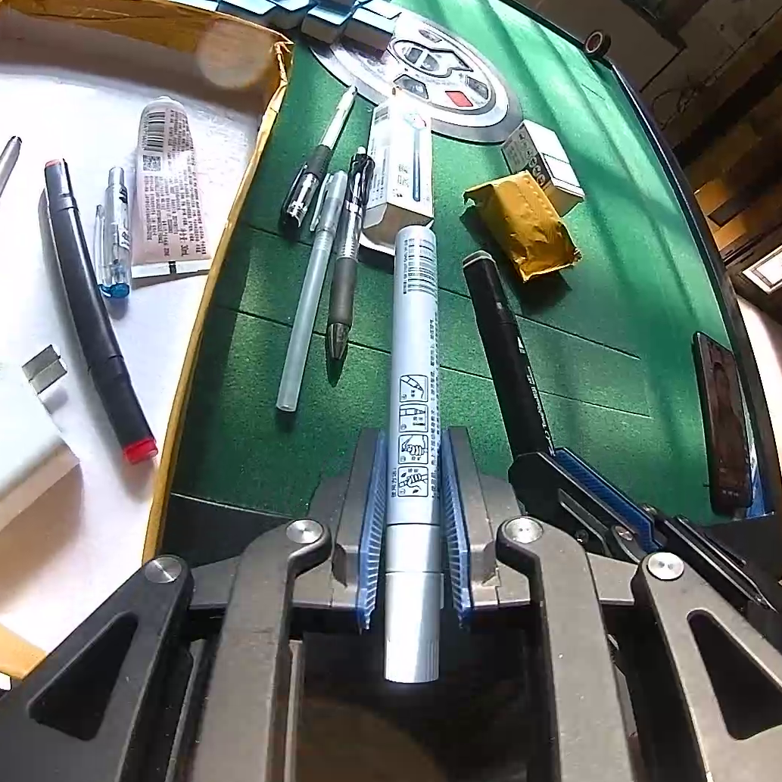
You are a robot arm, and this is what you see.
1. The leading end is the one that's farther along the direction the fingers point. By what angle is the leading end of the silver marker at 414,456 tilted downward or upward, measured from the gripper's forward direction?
up by 39°
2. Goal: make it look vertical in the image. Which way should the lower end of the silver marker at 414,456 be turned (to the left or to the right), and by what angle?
0°
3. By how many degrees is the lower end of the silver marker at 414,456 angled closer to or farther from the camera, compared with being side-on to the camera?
closer by 25°
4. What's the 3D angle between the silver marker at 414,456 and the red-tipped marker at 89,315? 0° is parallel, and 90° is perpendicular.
39°
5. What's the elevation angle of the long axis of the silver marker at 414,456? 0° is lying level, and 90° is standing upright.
4°
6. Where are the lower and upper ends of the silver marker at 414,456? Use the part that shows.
414,683 and 414,225
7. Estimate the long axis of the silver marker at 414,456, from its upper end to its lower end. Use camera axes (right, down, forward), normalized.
x=-0.03, y=0.89, z=-0.46
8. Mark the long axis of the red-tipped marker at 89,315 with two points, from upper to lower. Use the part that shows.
53,160 and 148,462
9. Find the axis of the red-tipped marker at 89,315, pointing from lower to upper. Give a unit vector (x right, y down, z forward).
x=-0.53, y=-0.85, z=0.08
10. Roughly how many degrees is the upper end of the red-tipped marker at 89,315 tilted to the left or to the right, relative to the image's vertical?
left by 17°
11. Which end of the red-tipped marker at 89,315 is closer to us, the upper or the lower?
lower
